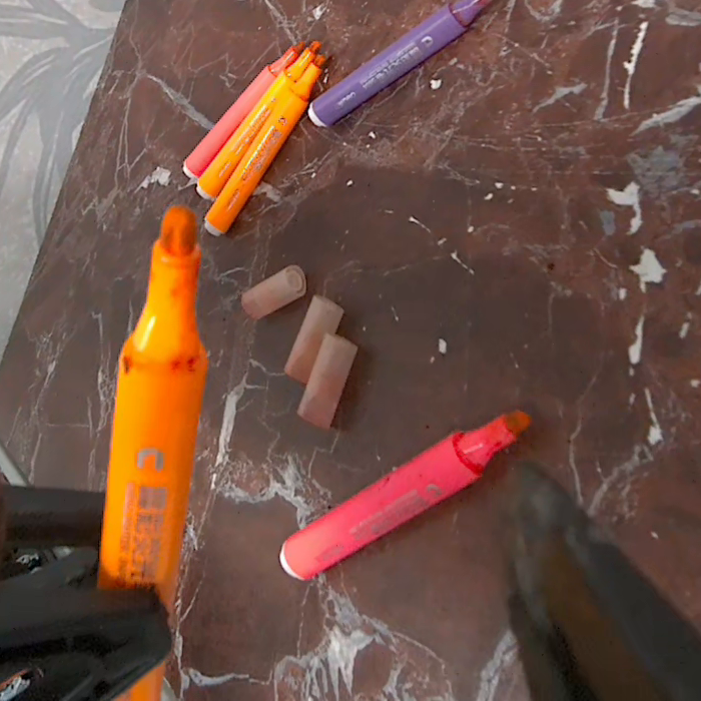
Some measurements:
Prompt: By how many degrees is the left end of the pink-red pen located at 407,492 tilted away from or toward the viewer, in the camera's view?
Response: 35 degrees away

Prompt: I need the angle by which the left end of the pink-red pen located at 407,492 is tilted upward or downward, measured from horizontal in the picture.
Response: 32 degrees down

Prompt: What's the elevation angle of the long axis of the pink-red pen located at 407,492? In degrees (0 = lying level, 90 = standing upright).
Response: 1 degree

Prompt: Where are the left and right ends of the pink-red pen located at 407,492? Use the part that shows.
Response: 283,569 and 528,416

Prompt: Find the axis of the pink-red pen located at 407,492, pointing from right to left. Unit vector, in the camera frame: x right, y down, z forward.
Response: x=-0.68, y=0.50, z=0.53

